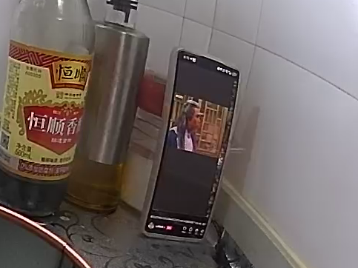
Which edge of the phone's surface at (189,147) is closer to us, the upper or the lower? the upper edge
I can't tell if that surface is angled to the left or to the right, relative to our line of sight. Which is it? to the right
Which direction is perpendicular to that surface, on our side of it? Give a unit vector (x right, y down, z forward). [0.53, 0.23, -0.82]
